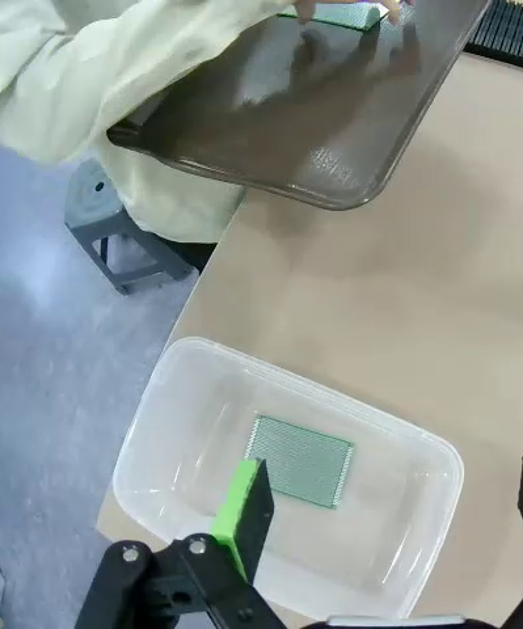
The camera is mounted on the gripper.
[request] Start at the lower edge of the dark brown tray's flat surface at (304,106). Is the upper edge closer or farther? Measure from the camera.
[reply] farther
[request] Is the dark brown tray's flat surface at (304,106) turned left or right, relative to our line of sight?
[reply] left
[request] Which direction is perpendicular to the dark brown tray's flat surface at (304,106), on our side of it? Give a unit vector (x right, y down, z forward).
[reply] [-0.30, -0.37, -0.88]
